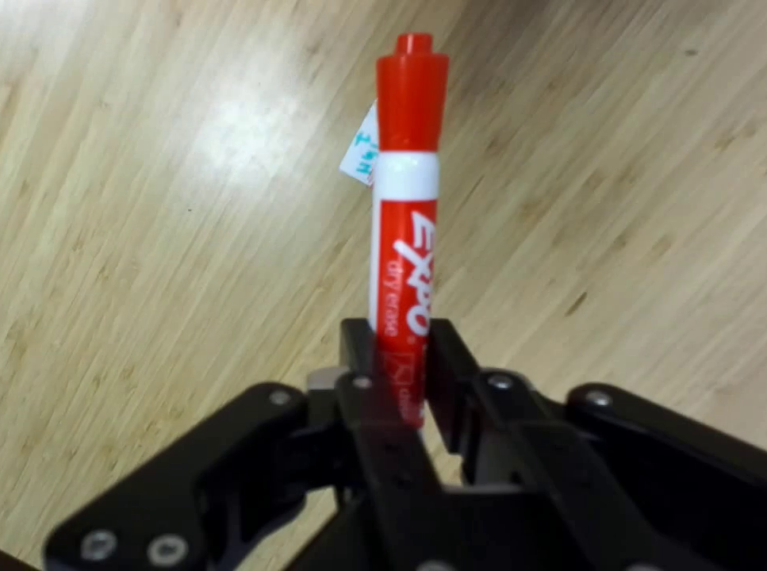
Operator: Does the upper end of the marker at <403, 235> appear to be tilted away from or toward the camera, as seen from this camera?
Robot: toward
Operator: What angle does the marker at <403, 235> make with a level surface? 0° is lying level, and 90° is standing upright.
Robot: 7 degrees
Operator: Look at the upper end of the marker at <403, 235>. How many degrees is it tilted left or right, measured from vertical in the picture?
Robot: right by 1 degree
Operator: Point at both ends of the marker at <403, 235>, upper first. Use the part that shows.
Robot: <409, 33> and <399, 425>
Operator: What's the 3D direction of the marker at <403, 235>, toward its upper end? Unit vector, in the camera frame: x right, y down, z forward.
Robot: (0.02, -0.97, -0.23)
